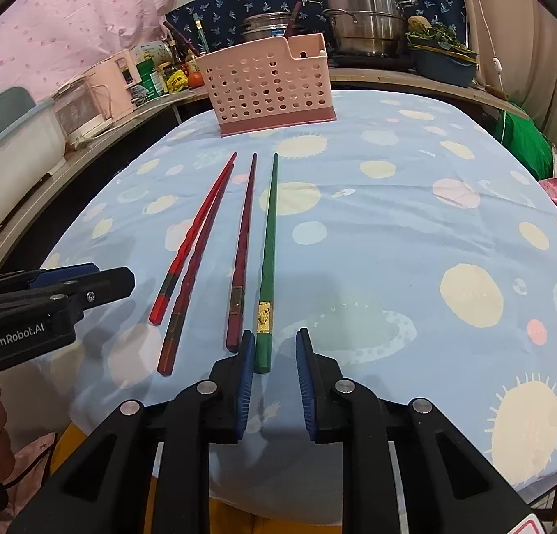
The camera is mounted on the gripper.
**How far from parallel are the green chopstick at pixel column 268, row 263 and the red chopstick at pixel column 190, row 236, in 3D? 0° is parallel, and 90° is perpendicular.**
6 degrees

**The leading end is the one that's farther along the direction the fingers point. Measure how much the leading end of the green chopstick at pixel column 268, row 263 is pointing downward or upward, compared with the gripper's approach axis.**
upward by 36 degrees

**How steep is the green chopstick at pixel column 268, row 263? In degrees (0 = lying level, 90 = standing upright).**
1 degree

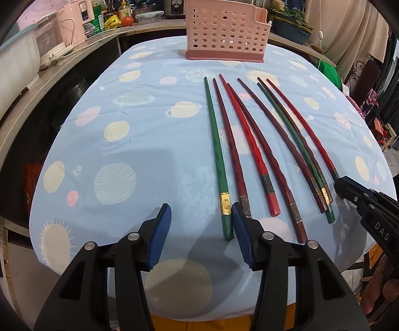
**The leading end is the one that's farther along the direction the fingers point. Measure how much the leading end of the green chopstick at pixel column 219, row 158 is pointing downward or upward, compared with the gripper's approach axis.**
upward by 44 degrees

